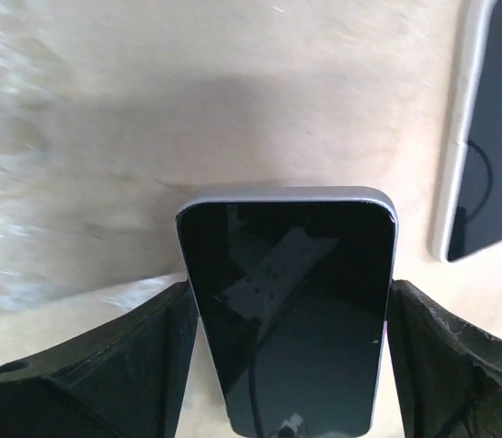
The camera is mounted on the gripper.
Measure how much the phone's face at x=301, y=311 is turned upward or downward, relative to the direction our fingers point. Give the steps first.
Normal (right, down, forward): [-0.09, 0.54, -0.84]
Fingers: [0.11, -0.73, 0.67]
Result: 15° upward

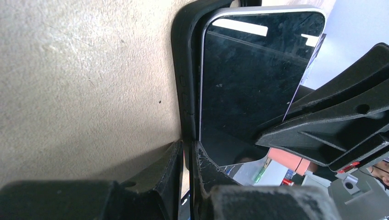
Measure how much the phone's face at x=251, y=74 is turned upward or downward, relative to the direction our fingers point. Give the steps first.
Normal (right, down, forward): [0.25, 0.64, -0.72]
Fingers: [0.01, -0.73, 0.68]
Result: 5° upward

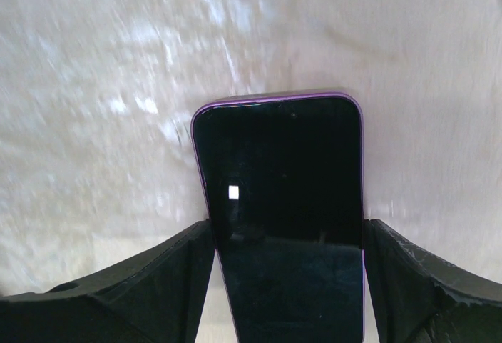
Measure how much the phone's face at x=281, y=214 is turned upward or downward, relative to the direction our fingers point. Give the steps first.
Normal (right, down, forward): [-0.11, 0.35, -0.93]
Fingers: [0.12, -0.73, 0.67]
Result: 27° upward

